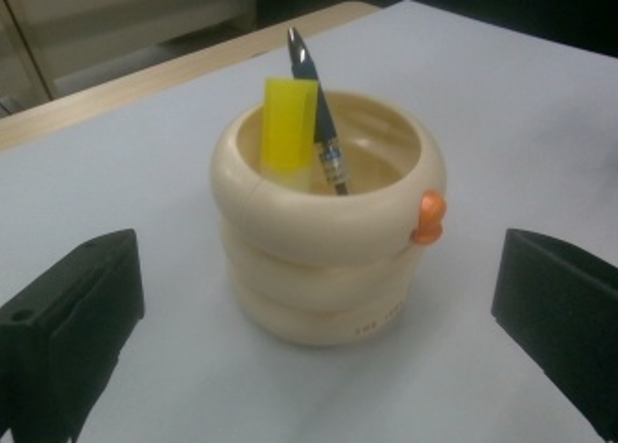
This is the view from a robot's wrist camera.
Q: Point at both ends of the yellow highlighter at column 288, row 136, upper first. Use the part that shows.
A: column 293, row 79 and column 284, row 190
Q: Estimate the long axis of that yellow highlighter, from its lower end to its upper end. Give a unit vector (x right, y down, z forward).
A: x=0.09, y=-0.96, z=-0.27
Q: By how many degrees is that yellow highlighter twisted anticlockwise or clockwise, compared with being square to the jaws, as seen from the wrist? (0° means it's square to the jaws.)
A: 4 deg clockwise
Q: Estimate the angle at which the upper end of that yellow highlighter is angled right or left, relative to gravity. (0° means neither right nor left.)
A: 4 deg right
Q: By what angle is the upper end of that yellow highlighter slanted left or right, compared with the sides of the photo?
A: 4 deg right
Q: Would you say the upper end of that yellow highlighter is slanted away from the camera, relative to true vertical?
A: Yes
